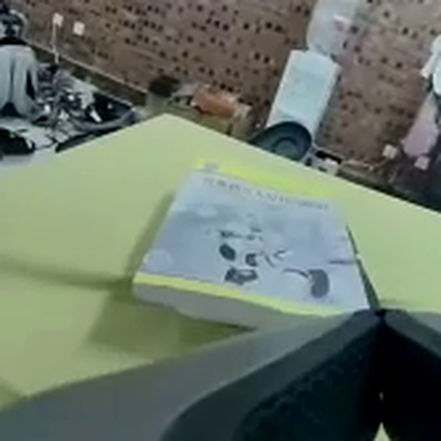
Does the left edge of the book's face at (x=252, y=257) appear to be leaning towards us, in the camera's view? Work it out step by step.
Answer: Normal (right, down, forward): (0.20, -0.83, -0.53)
Result: yes
